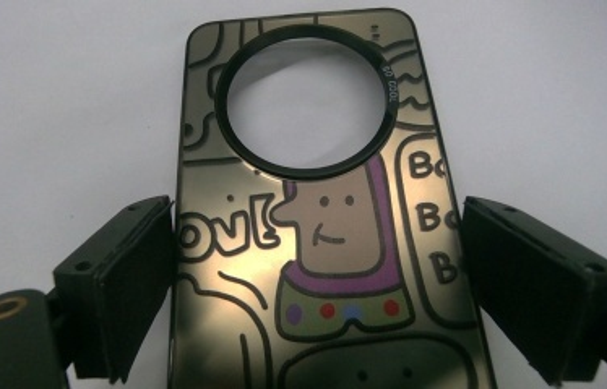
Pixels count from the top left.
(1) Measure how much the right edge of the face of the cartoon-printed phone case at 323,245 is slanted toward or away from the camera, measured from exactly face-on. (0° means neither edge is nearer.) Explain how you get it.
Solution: Normal (right, down, forward): (0.01, -0.33, -0.94)
Result: away from the camera by 4 deg
